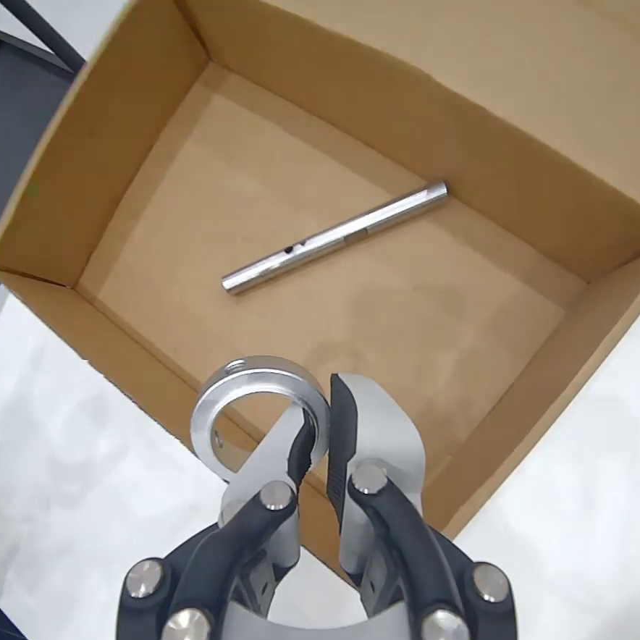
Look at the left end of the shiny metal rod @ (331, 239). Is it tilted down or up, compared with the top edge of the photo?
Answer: Down
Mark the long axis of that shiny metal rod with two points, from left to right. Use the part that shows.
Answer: (224, 289) and (447, 188)
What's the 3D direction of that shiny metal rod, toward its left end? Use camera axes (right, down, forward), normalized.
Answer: (-0.91, 0.38, 0.17)
